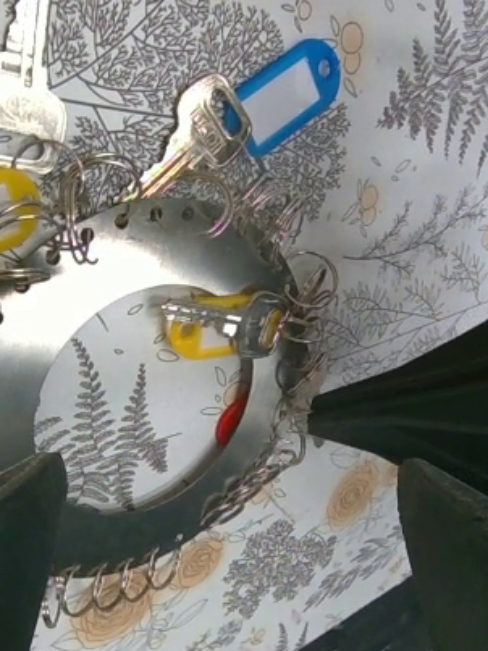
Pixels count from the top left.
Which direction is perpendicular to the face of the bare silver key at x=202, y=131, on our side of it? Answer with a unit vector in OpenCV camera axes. [0.64, 0.33, -0.69]
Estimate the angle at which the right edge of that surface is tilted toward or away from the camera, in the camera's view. 37 degrees away
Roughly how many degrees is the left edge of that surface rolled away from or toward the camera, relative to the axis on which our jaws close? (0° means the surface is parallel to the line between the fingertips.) 39 degrees toward
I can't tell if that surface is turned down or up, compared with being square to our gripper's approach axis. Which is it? up
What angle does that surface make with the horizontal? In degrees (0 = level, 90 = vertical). 1 degree
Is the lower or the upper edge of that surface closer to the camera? upper
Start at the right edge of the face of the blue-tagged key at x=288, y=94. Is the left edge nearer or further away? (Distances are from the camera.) nearer
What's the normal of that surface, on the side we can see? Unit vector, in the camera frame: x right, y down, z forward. [0.60, 0.33, -0.73]
